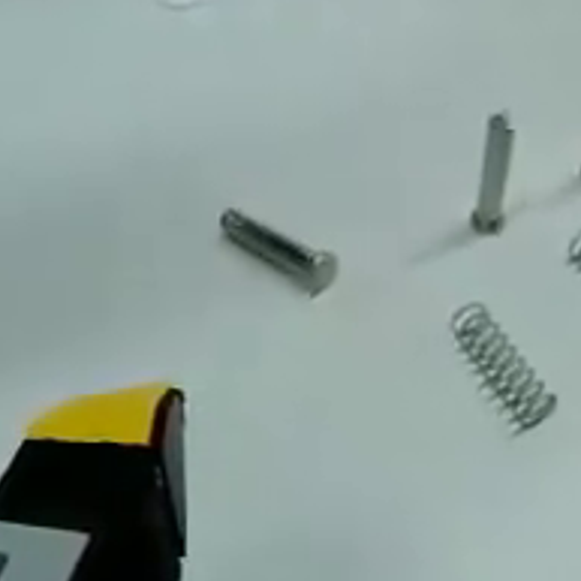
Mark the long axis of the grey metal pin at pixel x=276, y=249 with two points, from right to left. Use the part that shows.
x=333, y=280 and x=221, y=217
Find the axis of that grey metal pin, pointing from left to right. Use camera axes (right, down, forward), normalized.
[0.76, 0.43, -0.49]
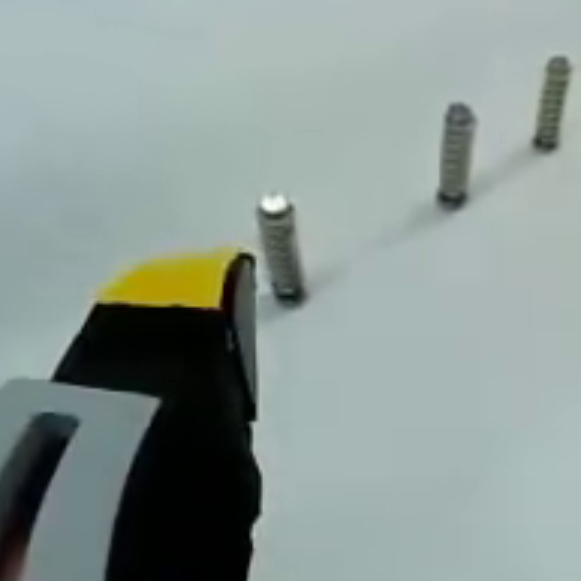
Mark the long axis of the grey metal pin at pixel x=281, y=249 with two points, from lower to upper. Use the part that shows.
x=293, y=302 and x=271, y=196
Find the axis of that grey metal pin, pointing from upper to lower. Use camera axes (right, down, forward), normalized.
[0.11, 0.62, 0.78]
